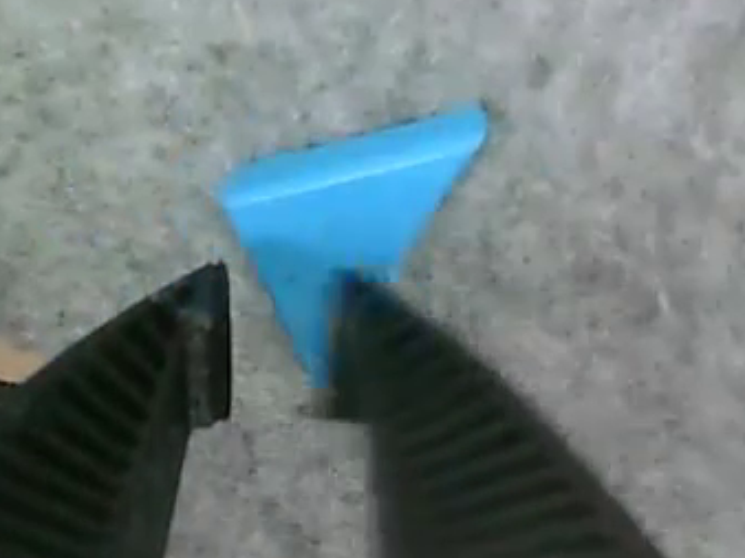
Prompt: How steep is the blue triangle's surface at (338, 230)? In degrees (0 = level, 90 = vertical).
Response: 6 deg

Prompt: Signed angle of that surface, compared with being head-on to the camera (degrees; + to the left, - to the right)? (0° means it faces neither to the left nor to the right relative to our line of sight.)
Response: -3

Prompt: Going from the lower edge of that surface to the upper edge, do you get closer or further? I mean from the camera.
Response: closer

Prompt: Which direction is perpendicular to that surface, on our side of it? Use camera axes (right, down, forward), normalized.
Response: [0.07, 0.68, -0.73]

